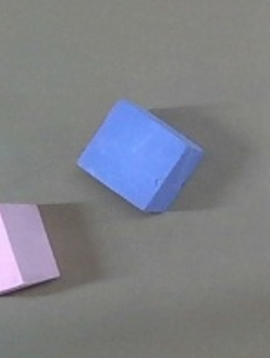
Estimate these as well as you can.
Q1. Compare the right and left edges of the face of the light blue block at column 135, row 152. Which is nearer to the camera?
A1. The right edge.

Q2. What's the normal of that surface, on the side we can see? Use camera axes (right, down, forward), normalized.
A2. [-0.33, 0.00, -0.94]

